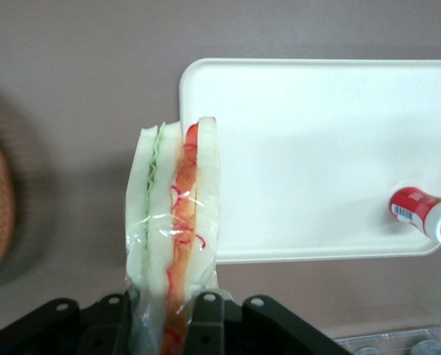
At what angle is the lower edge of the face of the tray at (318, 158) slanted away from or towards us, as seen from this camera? Away by 10°.
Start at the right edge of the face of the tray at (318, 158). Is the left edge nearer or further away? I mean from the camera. Nearer.
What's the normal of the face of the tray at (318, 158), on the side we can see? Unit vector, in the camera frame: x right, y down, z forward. x=0.11, y=0.22, z=-0.97
